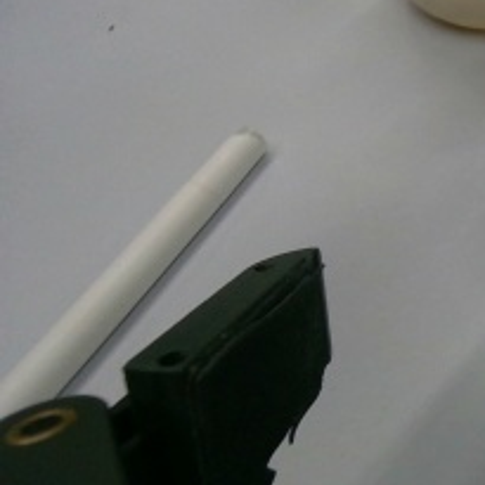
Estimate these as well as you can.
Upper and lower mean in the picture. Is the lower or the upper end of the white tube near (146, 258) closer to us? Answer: Lower.
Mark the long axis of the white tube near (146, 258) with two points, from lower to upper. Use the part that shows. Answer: (2, 418) and (256, 133)
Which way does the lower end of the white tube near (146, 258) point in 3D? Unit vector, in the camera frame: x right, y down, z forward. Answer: x=-0.56, y=0.79, z=-0.24
